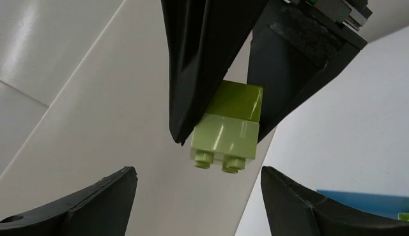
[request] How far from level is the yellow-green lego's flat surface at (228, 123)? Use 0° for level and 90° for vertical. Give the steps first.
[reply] Normal (right, down, forward): x=0.12, y=-0.15, z=-0.98
Up: x=-0.78, y=-0.54, z=-0.30
Result: 74°.
